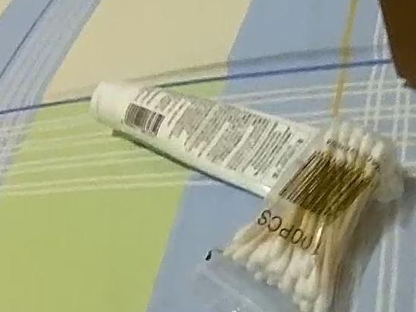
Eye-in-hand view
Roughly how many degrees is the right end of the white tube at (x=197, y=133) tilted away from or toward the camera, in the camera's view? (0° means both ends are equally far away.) toward the camera by 32°
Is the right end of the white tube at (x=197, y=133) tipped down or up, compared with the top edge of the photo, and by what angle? down by 19°
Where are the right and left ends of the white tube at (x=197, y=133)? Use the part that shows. (x=303, y=170) and (x=91, y=98)
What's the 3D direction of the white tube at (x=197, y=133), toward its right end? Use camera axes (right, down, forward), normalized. [0.82, 0.30, -0.49]
